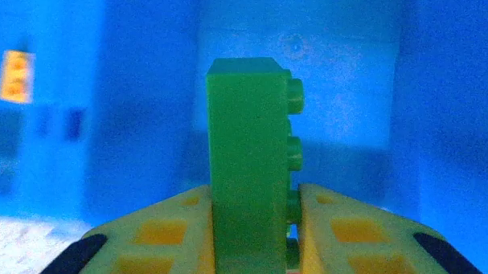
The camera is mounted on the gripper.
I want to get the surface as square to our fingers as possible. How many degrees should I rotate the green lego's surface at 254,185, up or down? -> Turn it 18° down
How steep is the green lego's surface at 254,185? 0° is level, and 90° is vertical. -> 13°
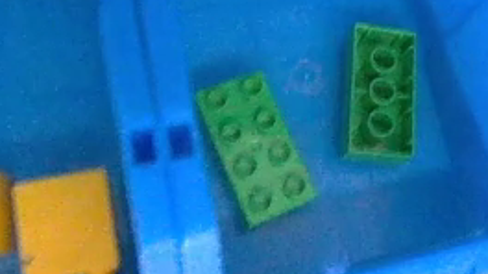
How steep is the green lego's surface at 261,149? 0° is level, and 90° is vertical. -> 2°
